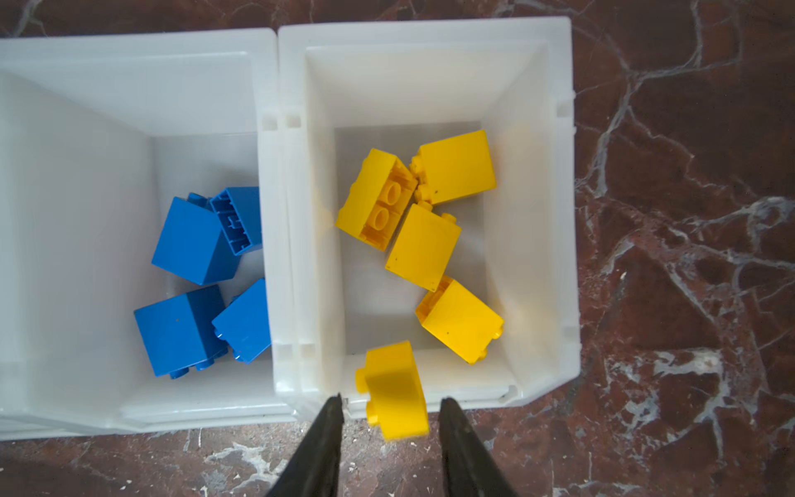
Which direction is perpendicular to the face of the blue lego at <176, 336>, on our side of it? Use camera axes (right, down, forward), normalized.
x=0.06, y=0.04, z=-1.00
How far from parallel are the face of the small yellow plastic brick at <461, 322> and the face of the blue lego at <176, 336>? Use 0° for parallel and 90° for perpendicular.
1°.
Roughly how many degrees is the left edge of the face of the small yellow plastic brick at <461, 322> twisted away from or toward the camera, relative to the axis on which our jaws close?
0°.
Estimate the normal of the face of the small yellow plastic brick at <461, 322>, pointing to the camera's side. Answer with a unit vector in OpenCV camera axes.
x=0.05, y=0.05, z=-1.00
